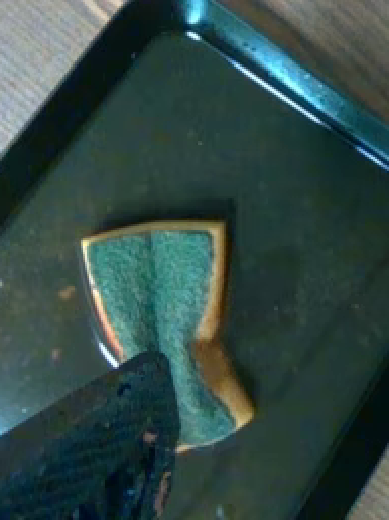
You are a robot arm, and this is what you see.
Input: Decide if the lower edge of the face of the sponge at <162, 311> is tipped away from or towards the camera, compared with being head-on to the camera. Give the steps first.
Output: Normal (right, down, forward): (0.03, 0.08, -1.00)
Result: Away from the camera.
